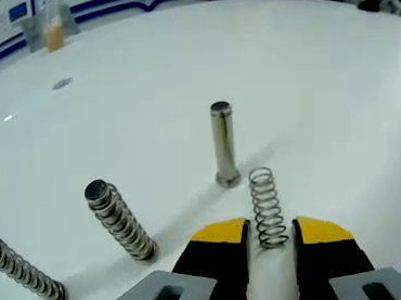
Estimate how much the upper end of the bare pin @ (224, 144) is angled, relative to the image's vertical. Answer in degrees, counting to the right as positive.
-7
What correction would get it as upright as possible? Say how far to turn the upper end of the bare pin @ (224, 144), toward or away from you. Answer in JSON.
{"turn": "away", "degrees": 1}
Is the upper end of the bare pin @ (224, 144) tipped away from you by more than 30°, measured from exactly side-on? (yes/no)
No.
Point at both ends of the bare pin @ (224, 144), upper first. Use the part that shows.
(219, 101) and (229, 186)
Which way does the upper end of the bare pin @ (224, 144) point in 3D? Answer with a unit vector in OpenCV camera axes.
(-0.15, -0.73, -0.67)
